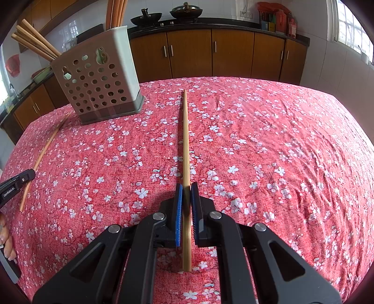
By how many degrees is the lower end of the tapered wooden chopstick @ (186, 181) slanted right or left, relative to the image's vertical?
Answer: 1° right
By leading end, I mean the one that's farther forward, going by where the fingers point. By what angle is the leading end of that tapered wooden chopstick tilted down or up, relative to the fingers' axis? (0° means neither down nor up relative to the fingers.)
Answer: 36° up
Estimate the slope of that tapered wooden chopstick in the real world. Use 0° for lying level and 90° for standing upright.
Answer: 1°
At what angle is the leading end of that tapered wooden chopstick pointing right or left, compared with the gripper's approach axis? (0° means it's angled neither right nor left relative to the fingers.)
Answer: 1° left
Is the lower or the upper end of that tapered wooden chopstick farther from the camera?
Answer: Upper
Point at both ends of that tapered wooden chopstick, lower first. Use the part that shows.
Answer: (187, 271) and (185, 89)
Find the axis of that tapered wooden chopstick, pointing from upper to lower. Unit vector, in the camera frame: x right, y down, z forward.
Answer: (0.01, 0.77, -0.64)
